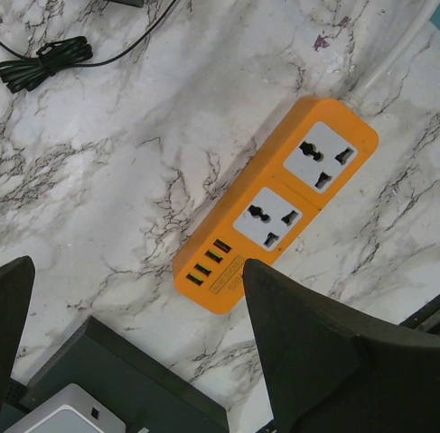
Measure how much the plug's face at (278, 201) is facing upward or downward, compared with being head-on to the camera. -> down by 18°
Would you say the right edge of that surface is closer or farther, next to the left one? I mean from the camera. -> farther
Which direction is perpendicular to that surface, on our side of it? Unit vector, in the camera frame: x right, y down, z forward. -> (0.13, 0.33, -0.93)
